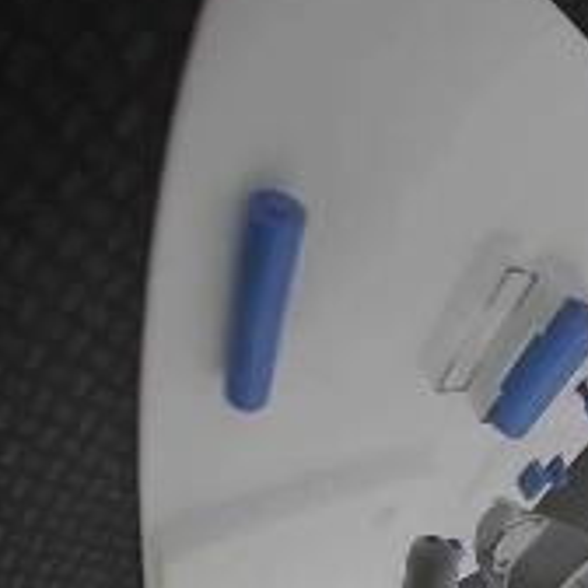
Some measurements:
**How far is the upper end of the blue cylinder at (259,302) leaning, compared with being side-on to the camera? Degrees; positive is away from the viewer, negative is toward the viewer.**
-36

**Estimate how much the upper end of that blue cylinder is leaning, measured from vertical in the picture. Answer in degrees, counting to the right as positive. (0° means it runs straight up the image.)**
10

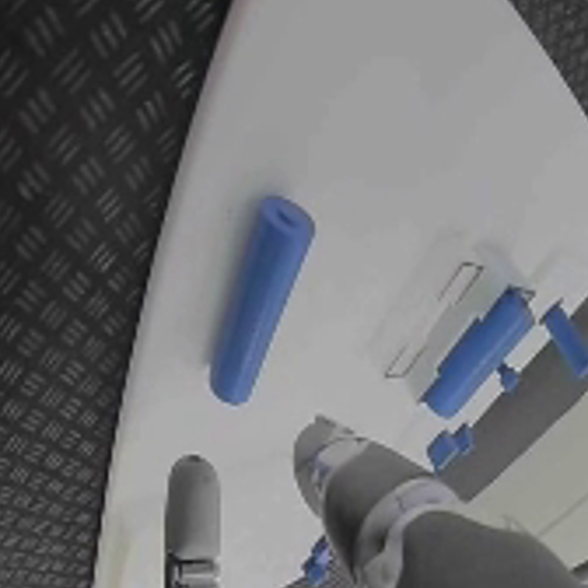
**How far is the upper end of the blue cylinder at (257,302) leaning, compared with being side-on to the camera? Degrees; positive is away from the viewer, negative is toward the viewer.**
-37

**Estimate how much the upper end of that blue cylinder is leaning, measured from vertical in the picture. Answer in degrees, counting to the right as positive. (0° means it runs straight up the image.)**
19

